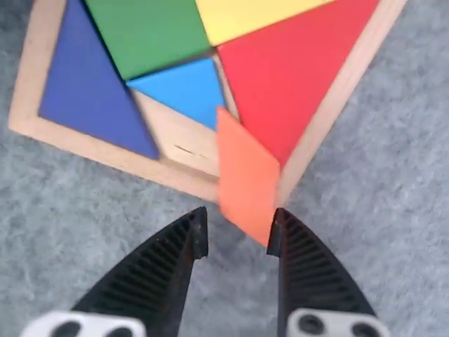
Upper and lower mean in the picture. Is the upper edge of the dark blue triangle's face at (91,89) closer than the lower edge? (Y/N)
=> Y
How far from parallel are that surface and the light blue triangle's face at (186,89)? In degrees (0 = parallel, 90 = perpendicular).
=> 3°
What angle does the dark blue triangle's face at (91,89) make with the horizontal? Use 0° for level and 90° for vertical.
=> 1°
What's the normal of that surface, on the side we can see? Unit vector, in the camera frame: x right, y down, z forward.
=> x=0.10, y=0.39, z=-0.91
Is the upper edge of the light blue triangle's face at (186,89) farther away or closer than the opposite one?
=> closer
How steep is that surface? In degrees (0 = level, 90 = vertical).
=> 3°
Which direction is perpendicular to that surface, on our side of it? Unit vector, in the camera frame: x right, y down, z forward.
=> x=0.11, y=0.44, z=-0.89
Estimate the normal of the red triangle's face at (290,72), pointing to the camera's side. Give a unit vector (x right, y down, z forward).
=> x=0.13, y=0.39, z=-0.91
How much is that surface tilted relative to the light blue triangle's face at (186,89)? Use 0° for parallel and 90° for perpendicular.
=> 4°
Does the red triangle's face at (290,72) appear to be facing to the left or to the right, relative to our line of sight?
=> right
